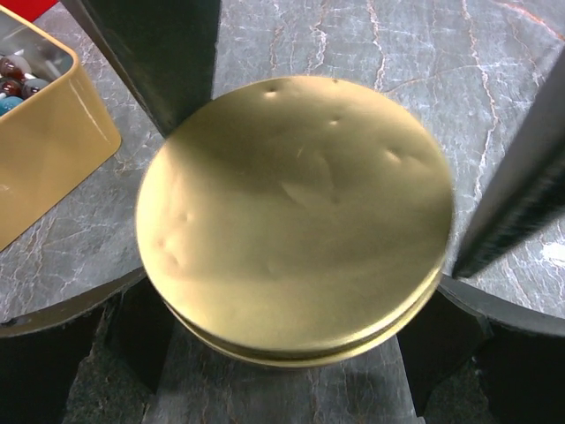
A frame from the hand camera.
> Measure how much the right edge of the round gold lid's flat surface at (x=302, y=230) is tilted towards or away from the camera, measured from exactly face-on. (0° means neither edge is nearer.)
towards by 2°
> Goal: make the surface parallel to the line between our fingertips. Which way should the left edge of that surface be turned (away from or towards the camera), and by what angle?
turn it towards the camera by 4°
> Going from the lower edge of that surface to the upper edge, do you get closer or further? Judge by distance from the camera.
further
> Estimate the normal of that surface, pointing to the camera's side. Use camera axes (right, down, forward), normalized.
x=-0.09, y=-0.45, z=-0.89
